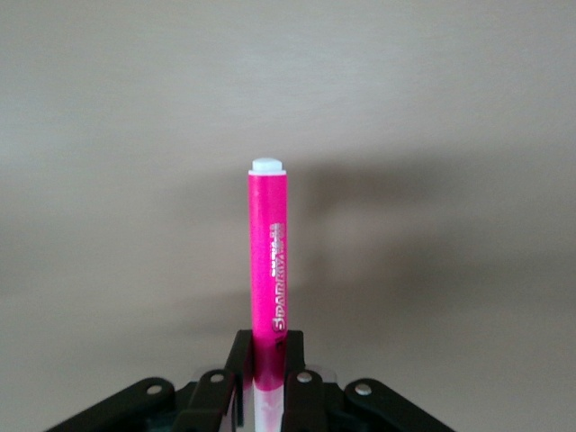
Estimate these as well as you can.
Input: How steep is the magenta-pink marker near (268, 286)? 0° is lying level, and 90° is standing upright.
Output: 3 degrees
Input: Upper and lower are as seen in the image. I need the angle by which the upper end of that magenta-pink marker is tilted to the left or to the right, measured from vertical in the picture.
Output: 0 degrees
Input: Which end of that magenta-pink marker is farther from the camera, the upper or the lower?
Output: The lower end
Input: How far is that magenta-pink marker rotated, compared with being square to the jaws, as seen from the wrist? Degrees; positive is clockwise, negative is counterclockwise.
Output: 2
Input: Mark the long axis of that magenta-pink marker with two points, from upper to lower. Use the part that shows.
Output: (268, 158) and (268, 431)
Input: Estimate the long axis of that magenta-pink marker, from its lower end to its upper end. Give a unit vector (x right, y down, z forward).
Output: (0.01, -0.98, -0.20)
